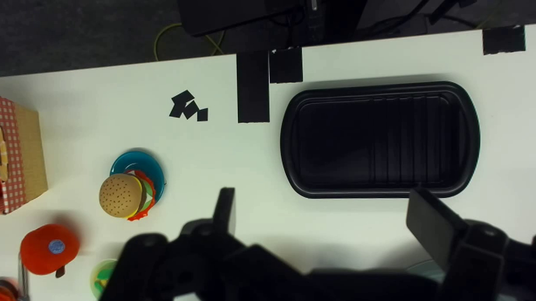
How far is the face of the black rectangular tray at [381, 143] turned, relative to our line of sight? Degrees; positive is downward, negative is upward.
2
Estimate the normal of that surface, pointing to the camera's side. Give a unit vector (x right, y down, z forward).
x=-0.18, y=0.05, z=-0.98
